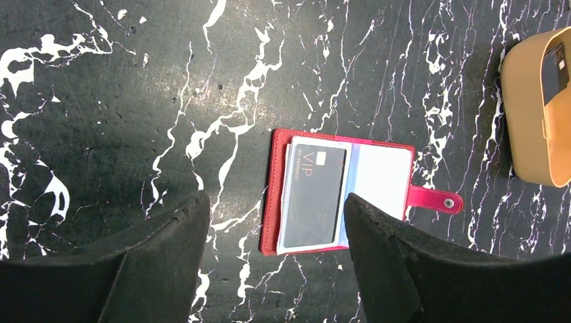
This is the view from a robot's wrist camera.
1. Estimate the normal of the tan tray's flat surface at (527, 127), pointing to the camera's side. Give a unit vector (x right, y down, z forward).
x=-0.83, y=0.46, z=-0.31
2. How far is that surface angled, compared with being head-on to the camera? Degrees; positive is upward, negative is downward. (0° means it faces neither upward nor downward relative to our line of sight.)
-26
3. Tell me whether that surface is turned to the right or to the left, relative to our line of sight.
to the left
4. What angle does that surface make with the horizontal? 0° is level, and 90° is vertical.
88°
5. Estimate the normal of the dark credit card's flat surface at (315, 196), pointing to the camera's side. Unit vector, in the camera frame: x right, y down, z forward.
x=0.49, y=0.12, z=-0.86
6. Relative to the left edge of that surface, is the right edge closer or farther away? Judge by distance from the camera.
farther away
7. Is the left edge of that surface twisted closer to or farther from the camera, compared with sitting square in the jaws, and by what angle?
closer to the camera by 28°
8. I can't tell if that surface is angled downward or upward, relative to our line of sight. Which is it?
downward
